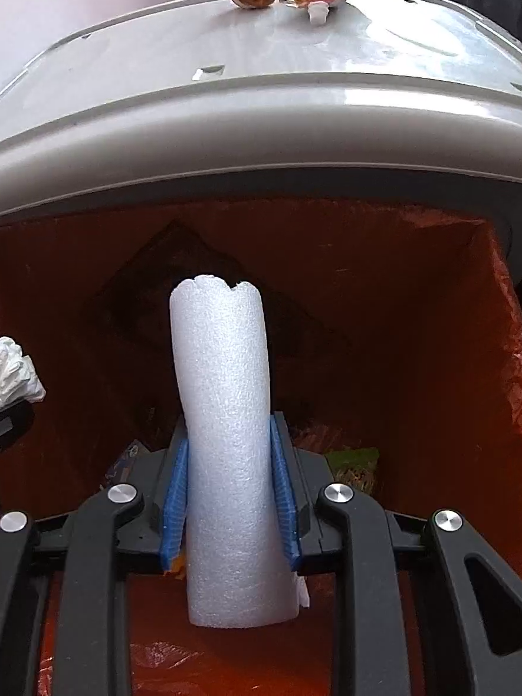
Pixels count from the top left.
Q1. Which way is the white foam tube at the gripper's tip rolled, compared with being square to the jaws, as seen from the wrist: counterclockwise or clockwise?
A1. CCW.

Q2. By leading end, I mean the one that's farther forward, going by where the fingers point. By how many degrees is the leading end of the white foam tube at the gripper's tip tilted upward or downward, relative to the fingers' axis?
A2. Up by 49 degrees.

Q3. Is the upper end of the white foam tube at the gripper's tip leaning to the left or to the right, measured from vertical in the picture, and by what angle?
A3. Left by 6 degrees.

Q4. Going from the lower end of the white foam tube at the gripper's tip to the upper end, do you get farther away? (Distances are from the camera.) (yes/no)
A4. Yes.

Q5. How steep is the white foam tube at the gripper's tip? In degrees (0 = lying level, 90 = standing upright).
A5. 2 degrees.

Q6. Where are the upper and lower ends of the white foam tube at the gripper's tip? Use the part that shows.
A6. (212, 273) and (251, 627)

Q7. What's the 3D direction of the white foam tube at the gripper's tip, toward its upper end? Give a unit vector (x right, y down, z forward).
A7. x=-0.14, y=-0.91, z=0.40

